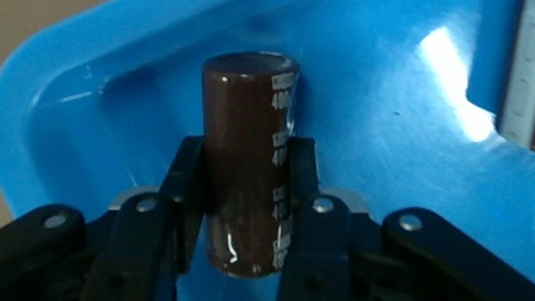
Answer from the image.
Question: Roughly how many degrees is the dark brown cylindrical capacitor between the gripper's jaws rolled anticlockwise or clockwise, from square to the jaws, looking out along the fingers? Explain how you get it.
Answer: Ends: lower (247, 276); upper (252, 52)
Axis, upper to lower (right, down, forward): (-0.02, 0.91, 0.42)
Fingers: (0.02, -0.38, 0.93)
Result: 3° clockwise

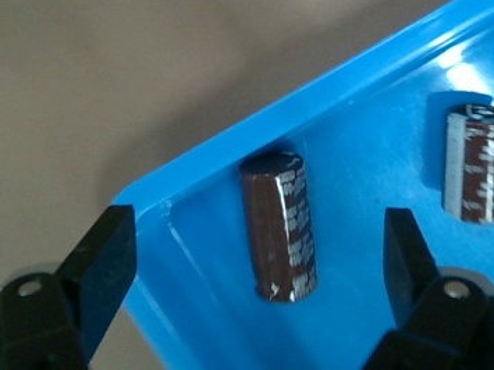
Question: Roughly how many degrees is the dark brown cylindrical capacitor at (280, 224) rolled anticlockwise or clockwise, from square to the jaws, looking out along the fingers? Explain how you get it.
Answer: Ends: lower (288, 302); upper (272, 153)
Axis, upper to lower (right, down, forward): (0.12, 0.89, 0.43)
Fingers: (0.08, -0.34, 0.94)
Result: 4° anticlockwise

